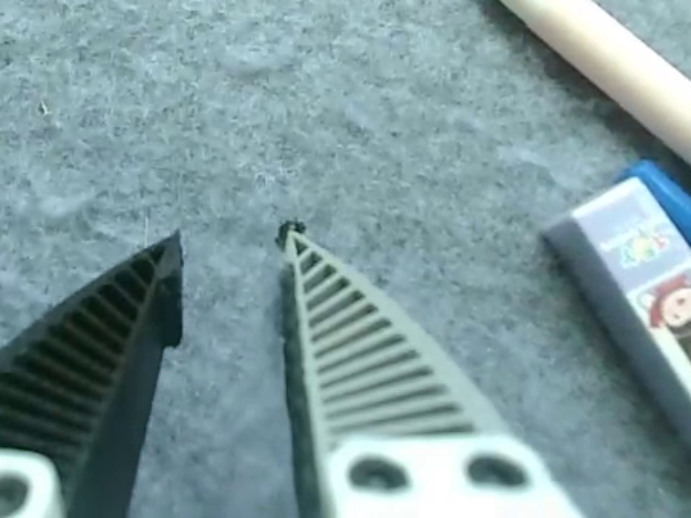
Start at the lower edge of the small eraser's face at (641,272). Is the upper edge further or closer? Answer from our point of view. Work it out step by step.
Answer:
Normal (right, down, forward): [0.11, -0.12, -0.99]
Result: Further.
